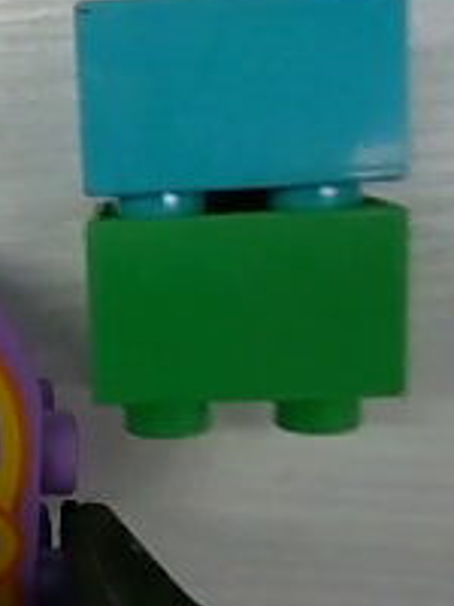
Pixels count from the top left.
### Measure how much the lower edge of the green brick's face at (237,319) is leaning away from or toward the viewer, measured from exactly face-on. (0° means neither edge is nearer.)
Away from the viewer by 8 deg

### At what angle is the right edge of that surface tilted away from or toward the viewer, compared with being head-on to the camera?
Away from the viewer by 5 deg

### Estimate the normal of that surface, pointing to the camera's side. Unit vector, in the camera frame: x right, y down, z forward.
x=0.08, y=0.13, z=-0.99

